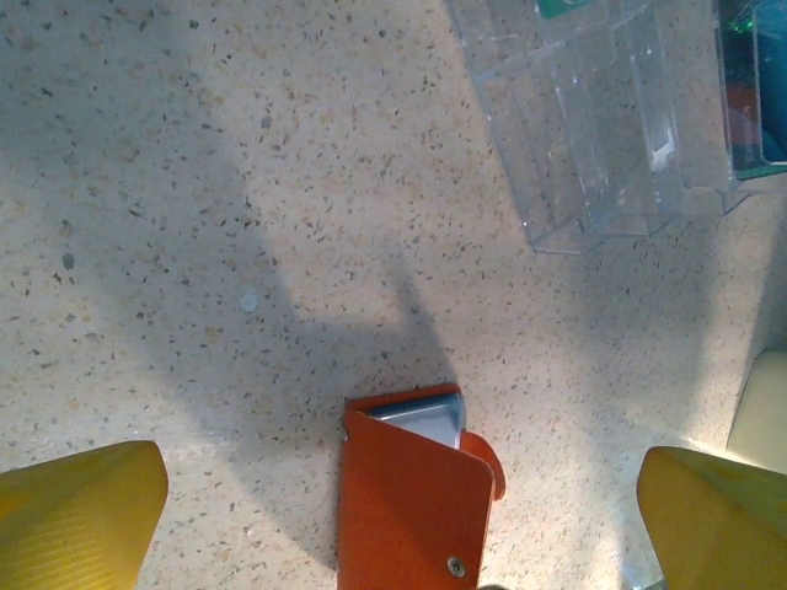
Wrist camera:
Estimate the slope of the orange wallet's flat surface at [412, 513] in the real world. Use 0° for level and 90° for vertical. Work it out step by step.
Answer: Normal (right, down, forward): (-0.59, 0.14, -0.79)
Up: (0.50, 0.23, -0.84)
Result: 66°
